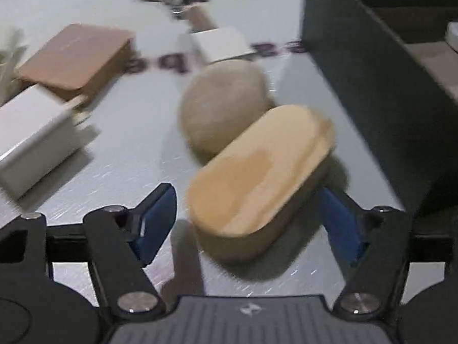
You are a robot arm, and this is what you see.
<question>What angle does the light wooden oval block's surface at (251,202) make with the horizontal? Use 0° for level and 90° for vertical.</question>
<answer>11 degrees.</answer>
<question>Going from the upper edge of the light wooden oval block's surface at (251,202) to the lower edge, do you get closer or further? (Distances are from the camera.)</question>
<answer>Closer.</answer>
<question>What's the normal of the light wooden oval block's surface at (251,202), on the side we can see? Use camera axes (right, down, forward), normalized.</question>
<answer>[-0.04, -0.48, -0.88]</answer>
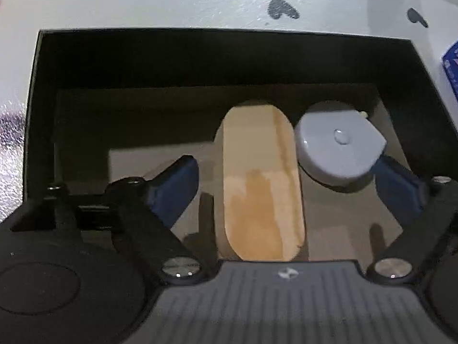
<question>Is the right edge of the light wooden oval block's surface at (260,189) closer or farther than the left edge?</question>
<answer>Farther.</answer>
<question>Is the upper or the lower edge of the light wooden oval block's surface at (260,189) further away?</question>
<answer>Upper.</answer>
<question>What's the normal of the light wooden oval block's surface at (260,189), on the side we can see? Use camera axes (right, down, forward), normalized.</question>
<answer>[0.22, -0.33, -0.92]</answer>
